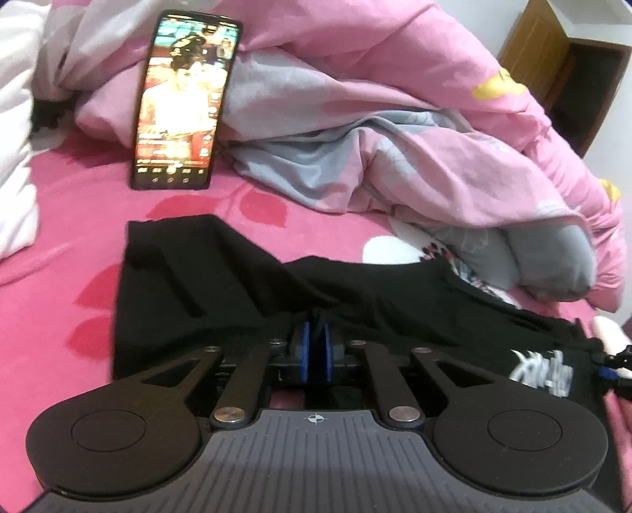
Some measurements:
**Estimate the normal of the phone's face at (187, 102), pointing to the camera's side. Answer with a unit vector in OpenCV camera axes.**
x=0.48, y=0.47, z=-0.74

